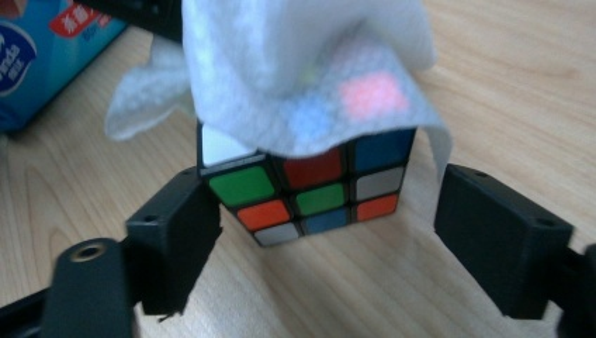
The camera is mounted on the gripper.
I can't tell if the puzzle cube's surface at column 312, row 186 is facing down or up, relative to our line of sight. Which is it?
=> down
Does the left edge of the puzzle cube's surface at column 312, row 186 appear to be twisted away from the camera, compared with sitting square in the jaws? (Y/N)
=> N
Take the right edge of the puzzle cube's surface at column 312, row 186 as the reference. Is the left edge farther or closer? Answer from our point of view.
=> closer
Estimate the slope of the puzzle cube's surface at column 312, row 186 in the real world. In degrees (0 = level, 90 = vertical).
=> 86 deg
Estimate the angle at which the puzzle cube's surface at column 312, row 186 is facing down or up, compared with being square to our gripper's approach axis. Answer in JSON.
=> {"direction": "down", "degrees": 35}
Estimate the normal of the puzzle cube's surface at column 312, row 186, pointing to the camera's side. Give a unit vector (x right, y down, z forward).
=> x=0.20, y=0.78, z=-0.60
